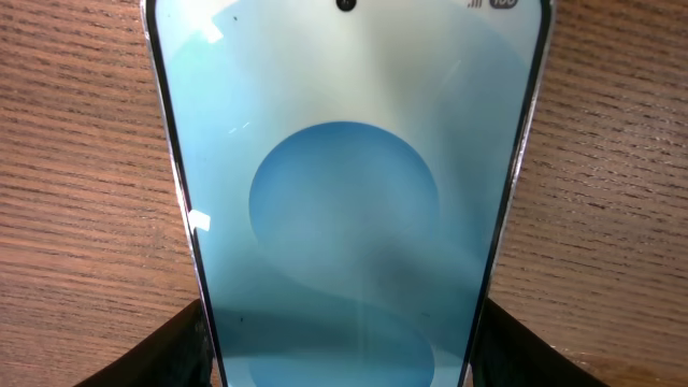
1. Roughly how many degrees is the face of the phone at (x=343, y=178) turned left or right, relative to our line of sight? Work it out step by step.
Normal (right, down, forward): x=0.04, y=0.39, z=-0.92
Result: 2° right
